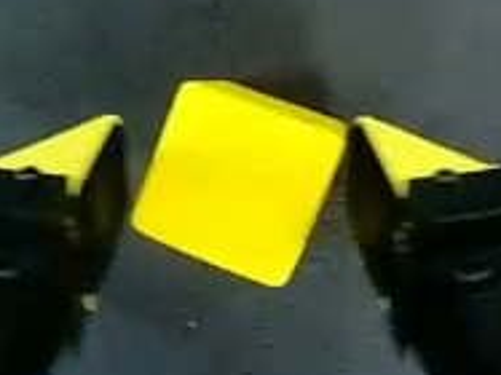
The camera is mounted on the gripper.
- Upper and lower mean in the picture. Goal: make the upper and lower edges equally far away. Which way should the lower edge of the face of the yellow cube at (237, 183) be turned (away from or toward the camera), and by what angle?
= turn it 13° toward the camera
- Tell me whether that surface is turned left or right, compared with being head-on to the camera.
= left
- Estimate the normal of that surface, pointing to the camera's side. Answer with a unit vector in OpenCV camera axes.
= [-0.17, 0.23, -0.96]
